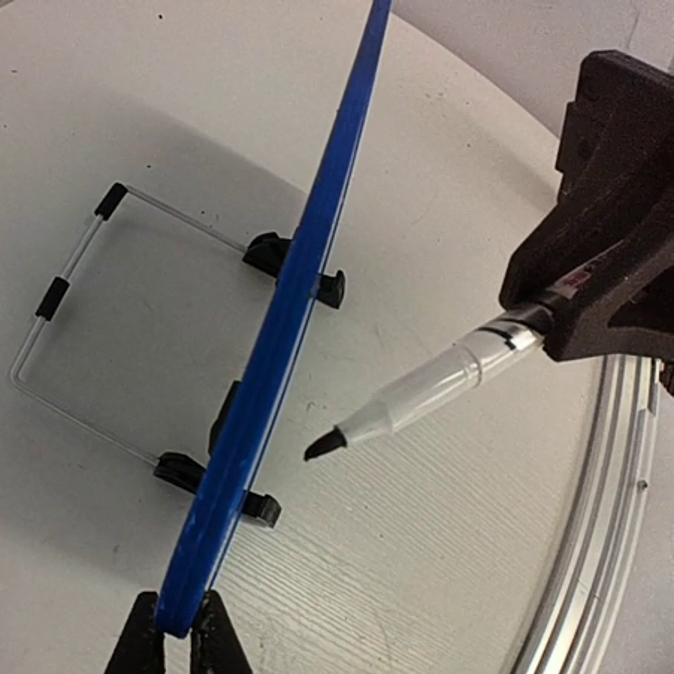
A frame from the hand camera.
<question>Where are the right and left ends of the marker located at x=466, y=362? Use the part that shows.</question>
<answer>x=619, y=250 and x=306, y=461</answer>
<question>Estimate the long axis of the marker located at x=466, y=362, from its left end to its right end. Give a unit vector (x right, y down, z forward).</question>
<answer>(0.84, -0.46, 0.30)</answer>
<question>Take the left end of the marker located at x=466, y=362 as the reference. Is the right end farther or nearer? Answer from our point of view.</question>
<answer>Farther</answer>
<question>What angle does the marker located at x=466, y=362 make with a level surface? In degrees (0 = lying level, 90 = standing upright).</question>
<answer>17 deg</answer>
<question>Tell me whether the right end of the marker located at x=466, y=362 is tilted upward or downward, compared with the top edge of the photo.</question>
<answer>Upward</answer>
